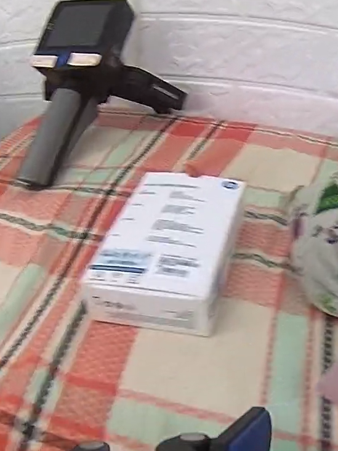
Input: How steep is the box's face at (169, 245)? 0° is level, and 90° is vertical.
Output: 2°
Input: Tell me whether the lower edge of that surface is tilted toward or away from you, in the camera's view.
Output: Toward me
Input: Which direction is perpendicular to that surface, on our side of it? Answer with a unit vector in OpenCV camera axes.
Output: (-0.08, -0.79, -0.61)
